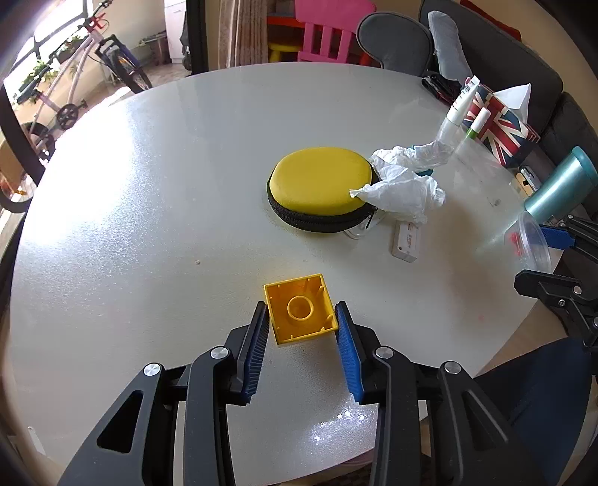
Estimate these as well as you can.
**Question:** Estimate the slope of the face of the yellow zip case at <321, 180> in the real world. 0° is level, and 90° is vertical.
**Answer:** 12°.

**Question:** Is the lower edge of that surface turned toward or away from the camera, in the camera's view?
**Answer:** Toward the camera.

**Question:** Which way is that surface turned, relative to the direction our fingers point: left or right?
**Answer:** Left.

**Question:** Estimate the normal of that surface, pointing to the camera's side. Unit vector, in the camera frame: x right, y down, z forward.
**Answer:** (-0.11, -0.51, -0.85)

